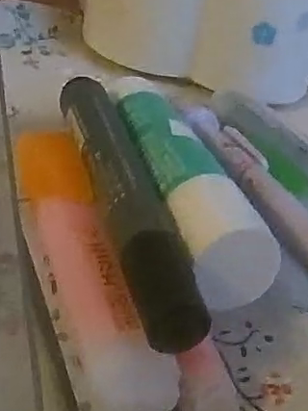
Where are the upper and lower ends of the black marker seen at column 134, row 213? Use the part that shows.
column 79, row 76 and column 183, row 352
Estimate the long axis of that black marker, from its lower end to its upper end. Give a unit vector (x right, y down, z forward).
(-0.26, -0.63, 0.73)
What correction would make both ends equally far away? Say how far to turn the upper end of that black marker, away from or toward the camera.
turn it 49 degrees toward the camera
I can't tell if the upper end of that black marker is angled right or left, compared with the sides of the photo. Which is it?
left
